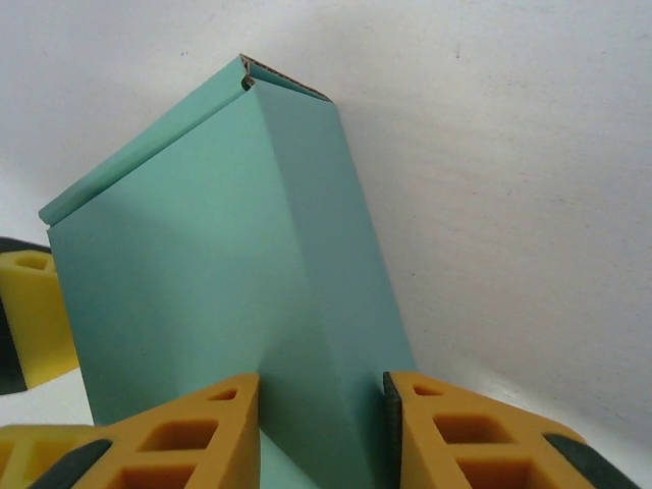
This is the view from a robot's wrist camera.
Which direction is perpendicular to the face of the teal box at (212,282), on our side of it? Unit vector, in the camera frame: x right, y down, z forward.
x=-0.51, y=0.07, z=-0.86

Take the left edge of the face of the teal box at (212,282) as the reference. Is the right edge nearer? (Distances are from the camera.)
yep

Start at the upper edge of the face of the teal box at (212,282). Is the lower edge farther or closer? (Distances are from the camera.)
farther

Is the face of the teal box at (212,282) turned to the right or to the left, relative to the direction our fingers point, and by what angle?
to the left by 32 degrees

